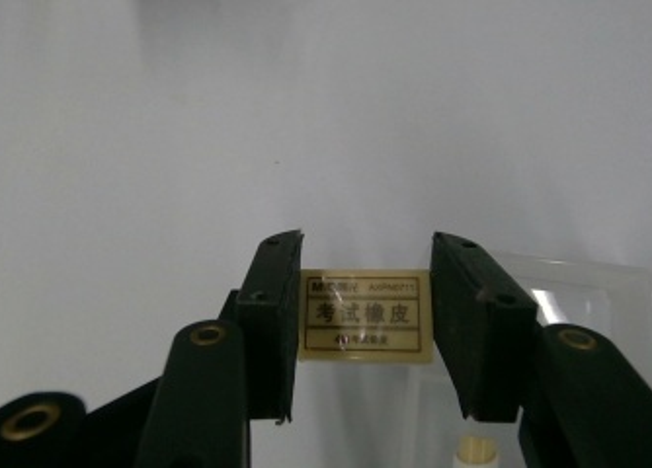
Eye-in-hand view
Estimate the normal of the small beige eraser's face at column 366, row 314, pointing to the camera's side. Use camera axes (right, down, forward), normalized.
x=-0.10, y=-0.32, z=-0.94

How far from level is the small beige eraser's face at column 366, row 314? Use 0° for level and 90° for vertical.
4 deg.

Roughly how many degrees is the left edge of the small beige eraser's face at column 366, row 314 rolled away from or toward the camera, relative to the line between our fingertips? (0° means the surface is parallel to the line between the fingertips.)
6 deg away from the camera.

